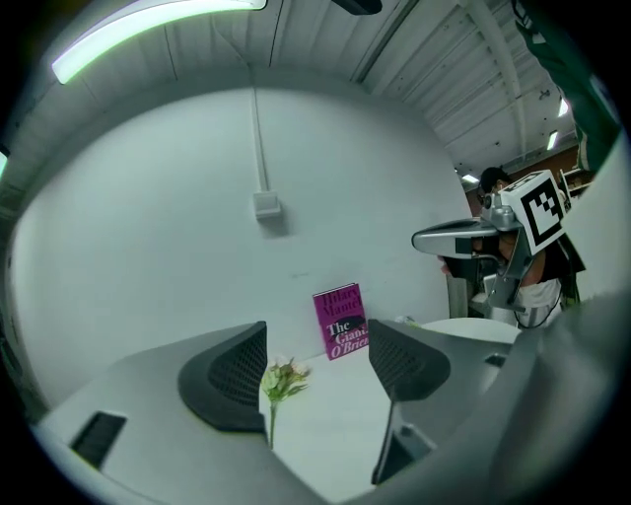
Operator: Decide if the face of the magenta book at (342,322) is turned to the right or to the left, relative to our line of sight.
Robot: To the right
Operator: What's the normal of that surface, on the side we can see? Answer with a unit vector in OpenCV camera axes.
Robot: (0.22, -0.11, -0.97)
